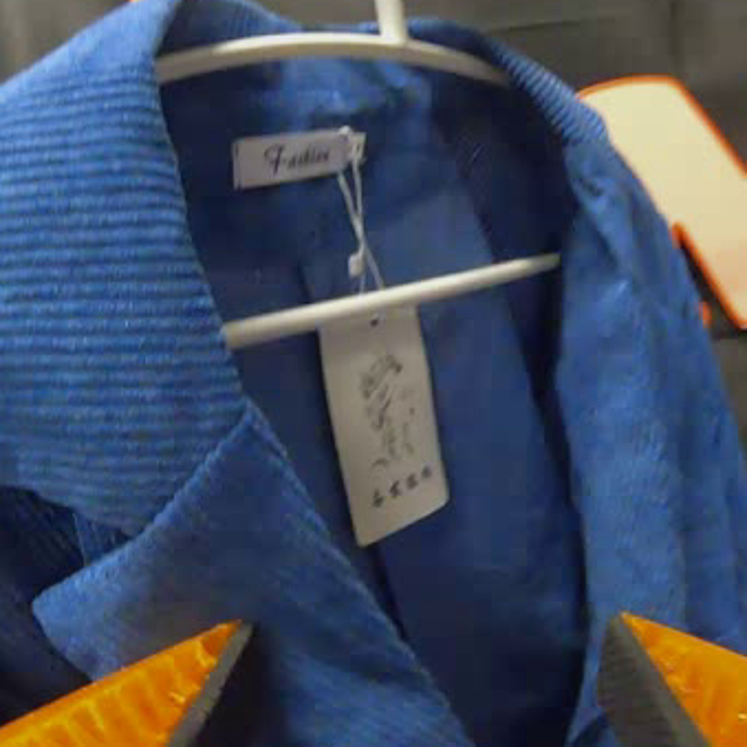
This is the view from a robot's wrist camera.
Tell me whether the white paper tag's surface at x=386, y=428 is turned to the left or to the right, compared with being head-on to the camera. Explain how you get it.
Normal (right, down, forward): (0.66, 0.03, -0.75)
Result: to the right
